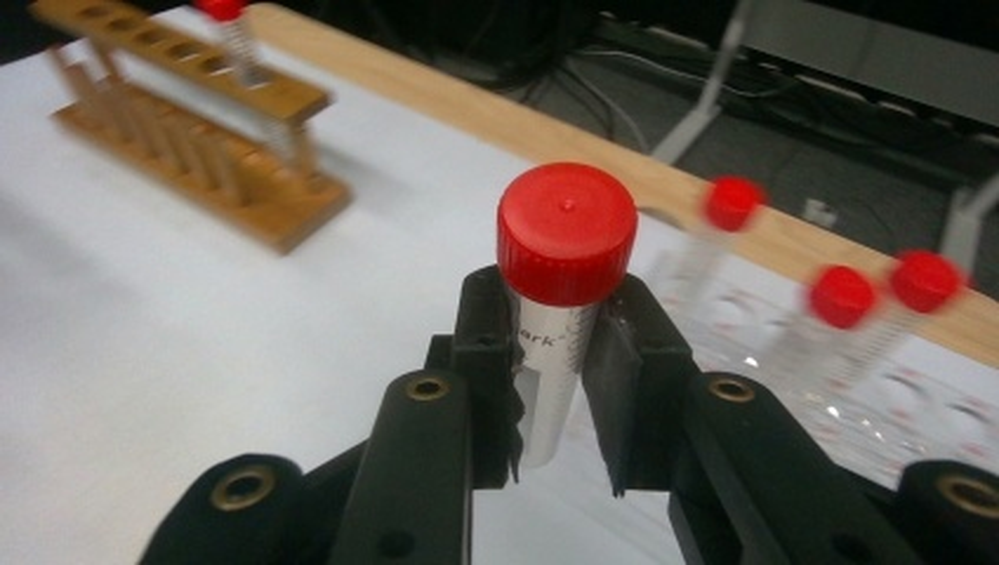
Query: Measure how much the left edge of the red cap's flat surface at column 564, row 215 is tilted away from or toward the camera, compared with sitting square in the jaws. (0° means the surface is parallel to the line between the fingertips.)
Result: 7° away from the camera
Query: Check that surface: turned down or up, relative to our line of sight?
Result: Up
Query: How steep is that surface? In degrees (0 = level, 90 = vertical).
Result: 21°
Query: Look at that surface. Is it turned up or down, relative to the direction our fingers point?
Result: Up
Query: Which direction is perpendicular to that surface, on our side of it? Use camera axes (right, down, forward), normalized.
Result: x=-0.12, y=-0.37, z=-0.92
